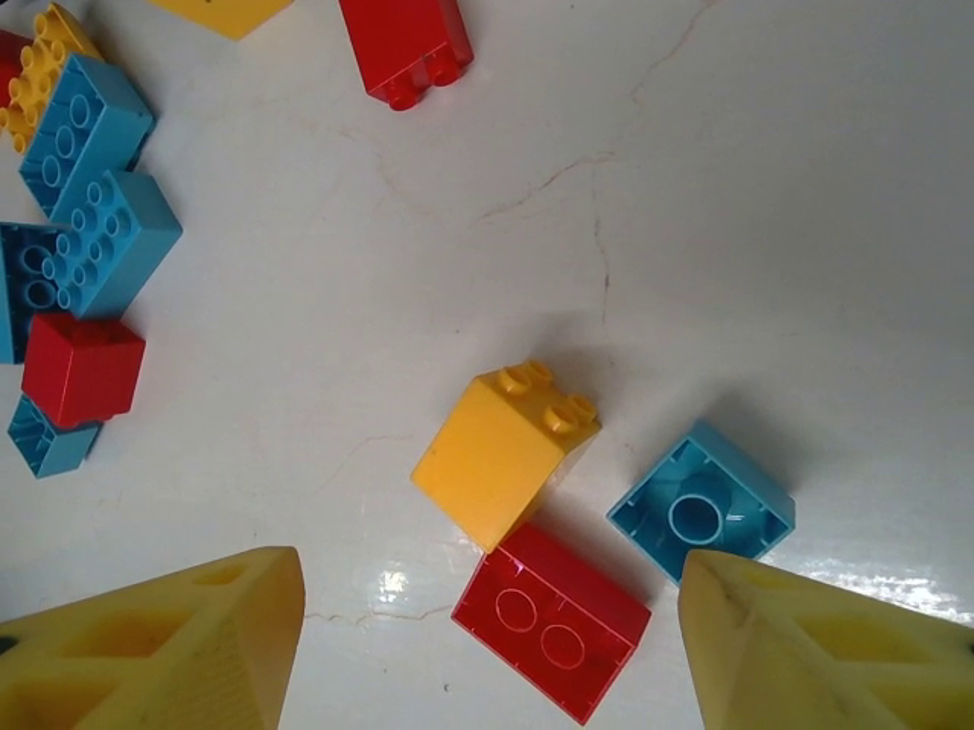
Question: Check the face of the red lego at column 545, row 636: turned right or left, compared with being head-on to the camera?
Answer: Left.

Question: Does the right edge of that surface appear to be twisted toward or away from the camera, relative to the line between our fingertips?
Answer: Toward the camera.

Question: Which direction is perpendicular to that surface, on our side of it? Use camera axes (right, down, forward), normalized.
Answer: x=-0.44, y=0.04, z=-0.90

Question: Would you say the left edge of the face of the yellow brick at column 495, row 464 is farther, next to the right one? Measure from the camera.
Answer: Yep.

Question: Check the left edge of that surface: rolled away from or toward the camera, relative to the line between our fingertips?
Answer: Away from the camera.

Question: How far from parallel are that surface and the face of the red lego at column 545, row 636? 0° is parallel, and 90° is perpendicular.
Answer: 4°.

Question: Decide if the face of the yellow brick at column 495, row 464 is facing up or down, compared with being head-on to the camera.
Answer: Down.

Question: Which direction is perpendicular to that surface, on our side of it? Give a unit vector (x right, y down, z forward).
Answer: x=-0.46, y=0.11, z=-0.88

